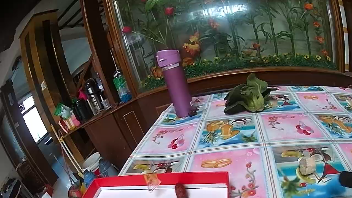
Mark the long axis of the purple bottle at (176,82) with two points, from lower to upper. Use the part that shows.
(186,116) and (166,48)
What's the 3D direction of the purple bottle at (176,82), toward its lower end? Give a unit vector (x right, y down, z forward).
x=0.30, y=0.93, z=0.23
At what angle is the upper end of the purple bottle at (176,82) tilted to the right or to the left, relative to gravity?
0 degrees
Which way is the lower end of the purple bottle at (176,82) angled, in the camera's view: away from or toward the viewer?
Away
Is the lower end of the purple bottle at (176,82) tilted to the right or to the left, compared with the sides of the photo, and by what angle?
16 degrees right
